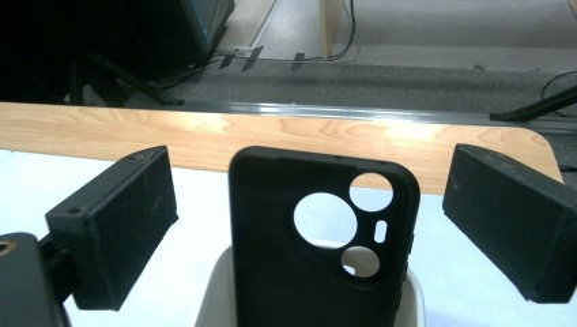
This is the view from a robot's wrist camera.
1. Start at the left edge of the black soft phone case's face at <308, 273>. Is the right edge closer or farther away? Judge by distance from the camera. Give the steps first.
Normal (right, down, forward): [-0.25, 0.32, -0.91]
Result: closer
